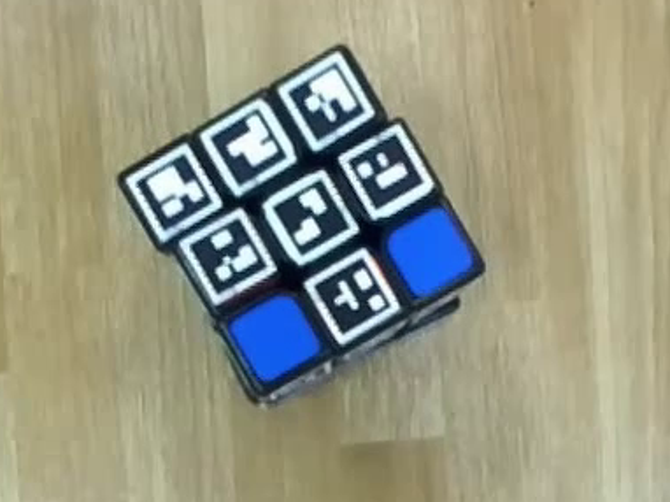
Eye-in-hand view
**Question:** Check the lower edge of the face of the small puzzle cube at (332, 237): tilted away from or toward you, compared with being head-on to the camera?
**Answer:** toward

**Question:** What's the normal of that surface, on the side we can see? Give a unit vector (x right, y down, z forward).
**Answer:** x=-0.02, y=-0.16, z=-0.99

